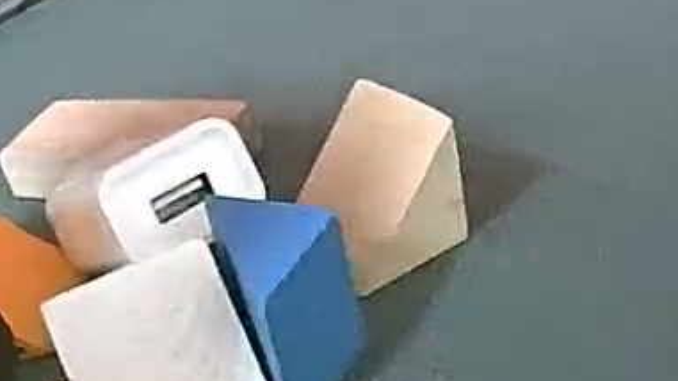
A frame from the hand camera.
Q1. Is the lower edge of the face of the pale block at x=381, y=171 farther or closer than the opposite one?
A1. Closer.

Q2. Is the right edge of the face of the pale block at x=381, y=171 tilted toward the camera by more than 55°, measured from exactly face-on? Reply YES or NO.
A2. NO

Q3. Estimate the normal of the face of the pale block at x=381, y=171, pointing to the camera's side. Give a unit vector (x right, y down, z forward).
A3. (-0.67, -0.30, -0.68)

